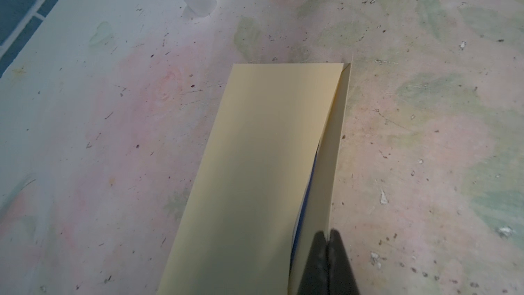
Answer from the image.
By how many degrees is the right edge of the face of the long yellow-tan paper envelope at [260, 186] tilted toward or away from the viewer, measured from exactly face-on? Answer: 30° toward
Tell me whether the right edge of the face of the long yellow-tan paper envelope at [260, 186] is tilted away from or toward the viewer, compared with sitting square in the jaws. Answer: Toward
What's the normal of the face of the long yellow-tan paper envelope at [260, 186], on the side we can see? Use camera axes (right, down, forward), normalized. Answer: (-0.50, -0.22, -0.84)
